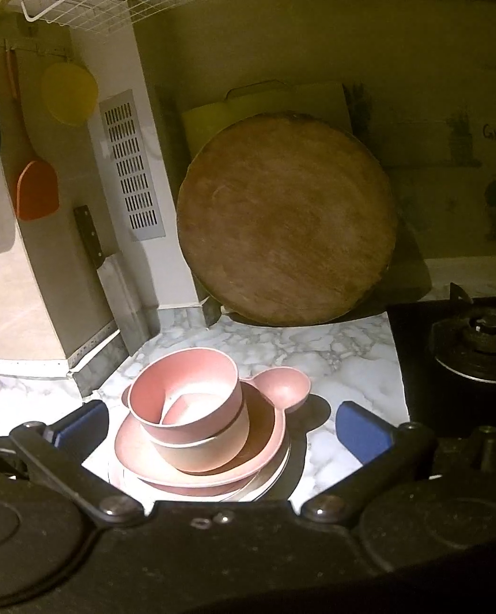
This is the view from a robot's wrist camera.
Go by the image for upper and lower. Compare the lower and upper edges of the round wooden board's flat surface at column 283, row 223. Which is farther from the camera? Lower
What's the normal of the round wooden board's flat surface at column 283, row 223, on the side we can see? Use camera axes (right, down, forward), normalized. (-0.23, 0.45, -0.86)
